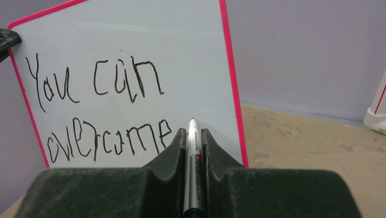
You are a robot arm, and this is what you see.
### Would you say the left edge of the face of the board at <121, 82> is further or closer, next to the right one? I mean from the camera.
further

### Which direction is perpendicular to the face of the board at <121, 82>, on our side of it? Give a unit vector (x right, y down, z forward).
(-0.28, 0.19, -0.94)

